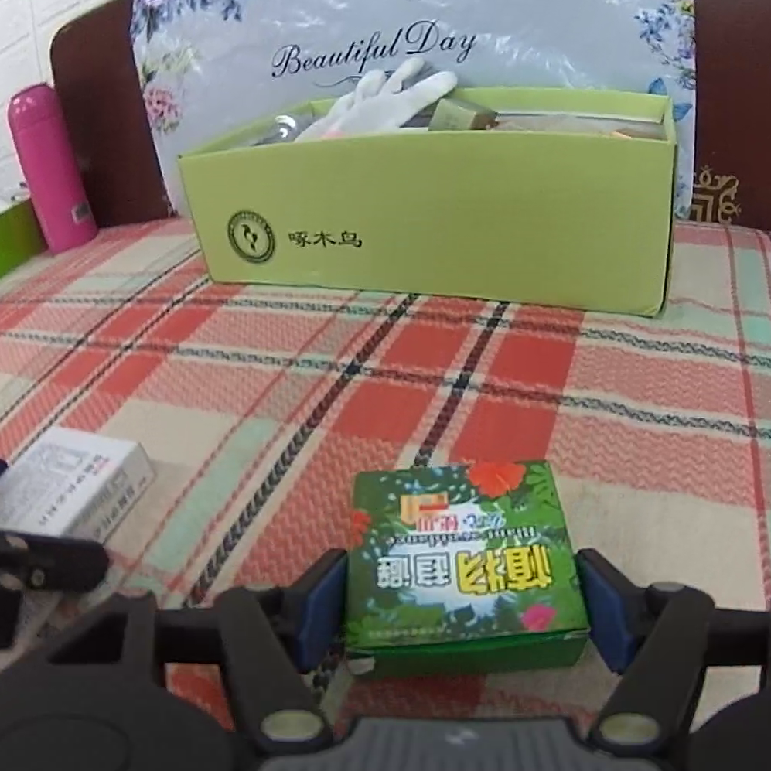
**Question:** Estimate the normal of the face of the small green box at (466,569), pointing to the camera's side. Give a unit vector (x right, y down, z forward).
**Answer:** [-0.12, -0.79, -0.60]

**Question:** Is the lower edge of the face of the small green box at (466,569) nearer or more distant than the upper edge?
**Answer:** Nearer.

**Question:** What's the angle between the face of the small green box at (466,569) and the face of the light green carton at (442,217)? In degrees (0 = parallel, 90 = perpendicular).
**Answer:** 89°.

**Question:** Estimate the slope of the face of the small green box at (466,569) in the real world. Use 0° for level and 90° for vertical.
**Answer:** 2°.

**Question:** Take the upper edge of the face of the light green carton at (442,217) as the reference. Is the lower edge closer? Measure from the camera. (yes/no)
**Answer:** No.

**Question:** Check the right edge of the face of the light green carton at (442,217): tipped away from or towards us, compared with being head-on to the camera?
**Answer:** Towards us.

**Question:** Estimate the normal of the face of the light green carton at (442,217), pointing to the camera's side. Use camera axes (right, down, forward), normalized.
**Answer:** [-0.40, 0.61, -0.68]

